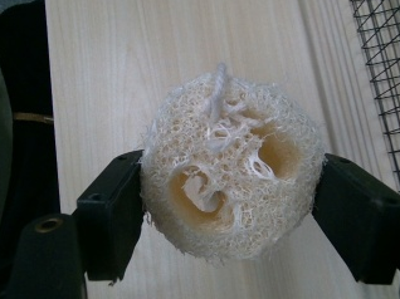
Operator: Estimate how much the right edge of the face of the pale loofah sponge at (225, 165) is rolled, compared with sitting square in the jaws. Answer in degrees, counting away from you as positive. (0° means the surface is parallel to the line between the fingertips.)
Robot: 1
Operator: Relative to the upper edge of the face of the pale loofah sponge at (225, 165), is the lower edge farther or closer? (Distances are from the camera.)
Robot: Farther.
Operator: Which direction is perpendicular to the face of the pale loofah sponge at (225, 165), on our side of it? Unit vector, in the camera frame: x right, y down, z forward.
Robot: (0.01, 0.11, -0.99)
